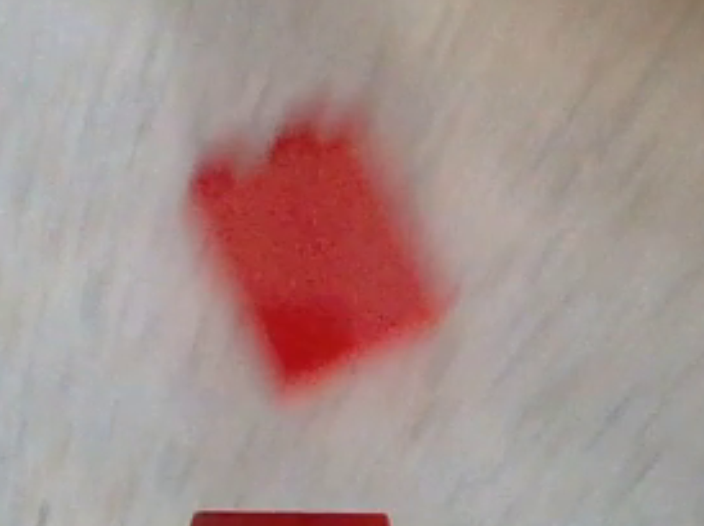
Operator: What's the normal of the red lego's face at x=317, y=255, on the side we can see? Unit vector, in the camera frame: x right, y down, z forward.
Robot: [0.10, -0.10, -0.99]
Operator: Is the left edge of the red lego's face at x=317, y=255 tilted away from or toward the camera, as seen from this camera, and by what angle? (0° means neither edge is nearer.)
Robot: Toward by 4°
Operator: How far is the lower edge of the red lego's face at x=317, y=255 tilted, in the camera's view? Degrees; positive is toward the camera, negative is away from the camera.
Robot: 6
